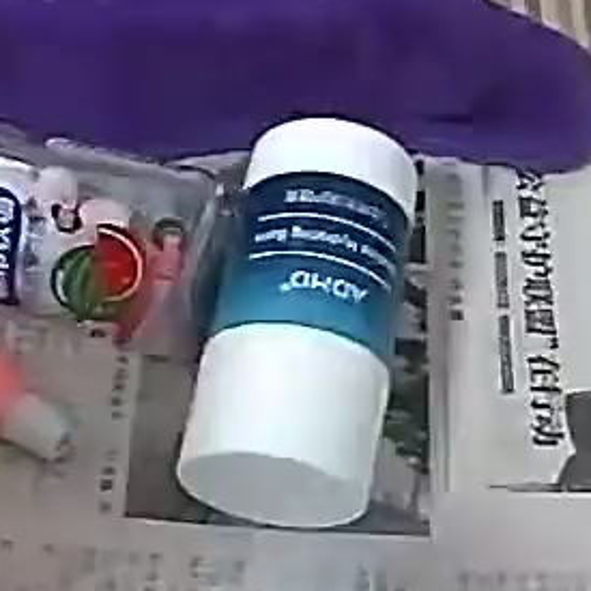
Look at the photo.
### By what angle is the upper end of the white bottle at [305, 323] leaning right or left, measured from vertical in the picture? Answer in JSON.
{"direction": "right", "degrees": 10}

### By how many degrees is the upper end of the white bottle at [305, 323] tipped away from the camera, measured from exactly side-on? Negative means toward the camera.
25

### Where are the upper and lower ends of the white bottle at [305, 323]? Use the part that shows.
[341, 120] and [266, 524]

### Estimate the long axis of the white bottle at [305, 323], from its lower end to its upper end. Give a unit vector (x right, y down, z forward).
(0.16, -0.89, 0.43)

